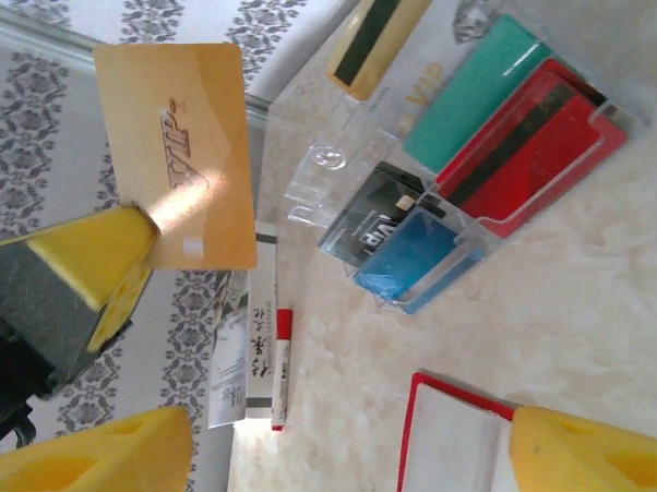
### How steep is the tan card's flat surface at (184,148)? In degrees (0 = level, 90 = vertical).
64 degrees

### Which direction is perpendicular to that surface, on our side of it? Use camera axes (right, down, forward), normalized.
x=-0.07, y=0.29, z=-0.96

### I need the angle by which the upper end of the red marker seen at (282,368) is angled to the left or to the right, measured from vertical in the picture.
4 degrees to the right

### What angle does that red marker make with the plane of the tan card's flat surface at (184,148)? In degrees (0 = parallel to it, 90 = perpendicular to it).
33 degrees

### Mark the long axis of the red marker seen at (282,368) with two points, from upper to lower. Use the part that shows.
(286,309) and (277,430)

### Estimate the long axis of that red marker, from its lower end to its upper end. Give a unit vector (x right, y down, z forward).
x=0.05, y=-0.96, z=0.27

